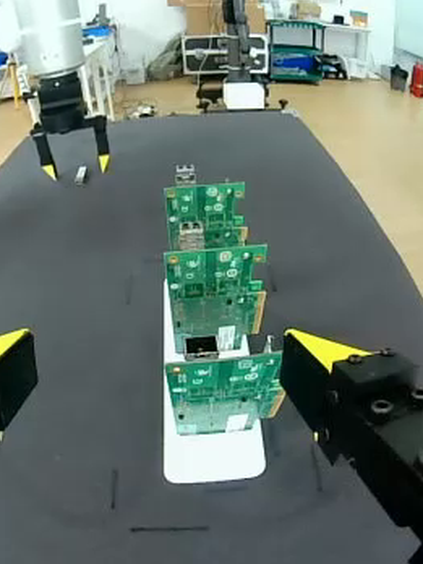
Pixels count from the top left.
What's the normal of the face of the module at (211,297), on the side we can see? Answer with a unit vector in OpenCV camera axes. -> [0.04, 0.73, -0.69]
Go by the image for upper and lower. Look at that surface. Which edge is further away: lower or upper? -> The lower edge.
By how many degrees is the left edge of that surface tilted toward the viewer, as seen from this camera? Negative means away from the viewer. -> 3
